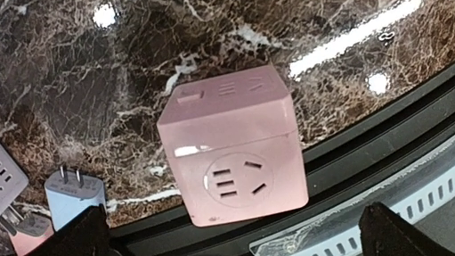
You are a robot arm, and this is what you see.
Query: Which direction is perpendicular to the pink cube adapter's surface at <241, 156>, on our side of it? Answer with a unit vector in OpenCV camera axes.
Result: (-0.02, 0.41, -0.91)
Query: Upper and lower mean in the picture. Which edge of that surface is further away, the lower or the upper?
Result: The lower edge.
